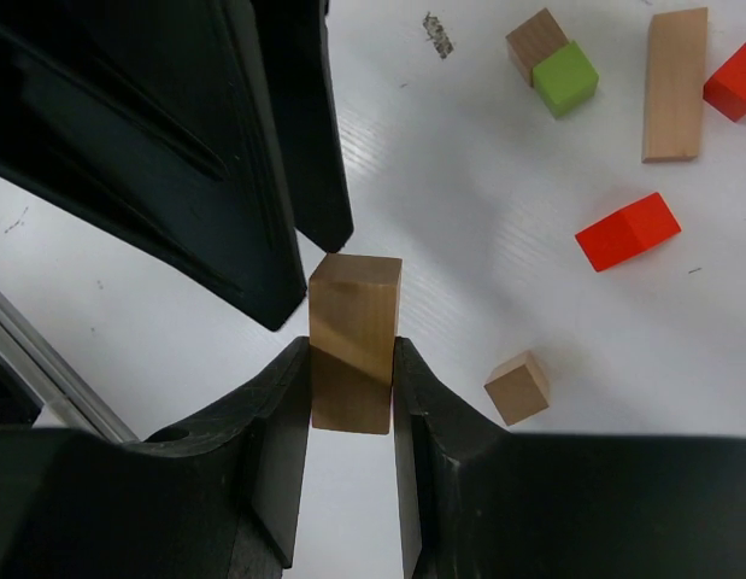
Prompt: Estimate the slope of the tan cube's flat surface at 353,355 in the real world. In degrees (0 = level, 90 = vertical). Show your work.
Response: Normal (right, down, forward): (-0.06, 0.37, -0.93)
Up: (-0.35, 0.03, -0.94)
Result: 26 degrees

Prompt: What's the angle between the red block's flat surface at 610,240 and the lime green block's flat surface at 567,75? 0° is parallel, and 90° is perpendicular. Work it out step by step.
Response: Normal (right, down, forward): (-0.83, 0.37, -0.41)
Other normal: (-0.35, 0.04, -0.94)
Result: 47 degrees

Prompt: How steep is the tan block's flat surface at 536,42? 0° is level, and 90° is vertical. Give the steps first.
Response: Normal (right, down, forward): (-0.36, 0.04, -0.93)
Up: (-0.35, 0.03, -0.94)
Result: 1 degree

